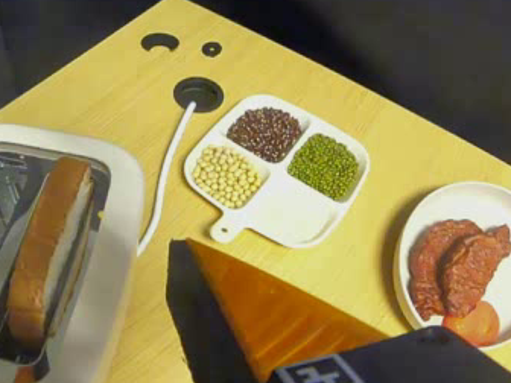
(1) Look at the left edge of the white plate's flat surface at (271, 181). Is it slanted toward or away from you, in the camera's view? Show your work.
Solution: Normal (right, down, forward): x=0.22, y=-0.50, z=-0.84
Result: toward
